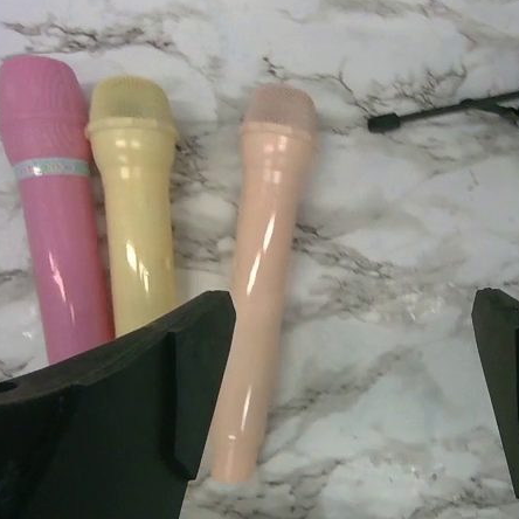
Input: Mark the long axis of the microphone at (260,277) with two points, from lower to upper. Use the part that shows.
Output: (240,483) and (279,85)
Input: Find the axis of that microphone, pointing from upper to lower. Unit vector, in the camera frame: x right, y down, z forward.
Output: (-0.09, 1.00, 0.01)
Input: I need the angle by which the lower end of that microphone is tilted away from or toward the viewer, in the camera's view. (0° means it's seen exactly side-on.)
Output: 3 degrees away.
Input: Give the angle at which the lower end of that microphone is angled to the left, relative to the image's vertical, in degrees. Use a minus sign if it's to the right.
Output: 6
